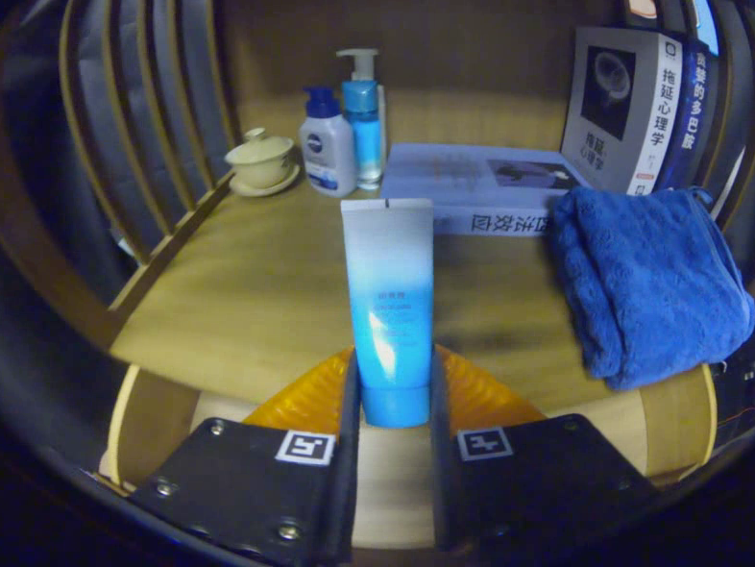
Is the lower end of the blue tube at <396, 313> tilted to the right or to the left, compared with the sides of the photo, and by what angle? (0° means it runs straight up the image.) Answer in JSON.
{"direction": "none", "degrees": 0}
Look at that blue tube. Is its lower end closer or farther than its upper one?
farther
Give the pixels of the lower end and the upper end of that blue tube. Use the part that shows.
<395, 428> and <397, 198>
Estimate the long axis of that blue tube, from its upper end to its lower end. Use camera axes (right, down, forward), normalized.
x=0.00, y=0.99, z=0.15
